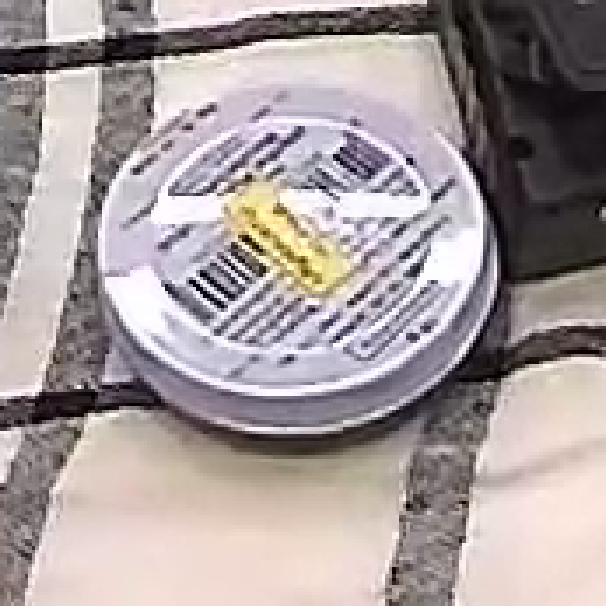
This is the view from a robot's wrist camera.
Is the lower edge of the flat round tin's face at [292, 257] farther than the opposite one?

nope

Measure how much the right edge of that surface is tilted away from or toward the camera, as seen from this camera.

toward by 6°

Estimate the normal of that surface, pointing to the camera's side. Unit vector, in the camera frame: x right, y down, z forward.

x=-0.09, y=-0.46, z=-0.89

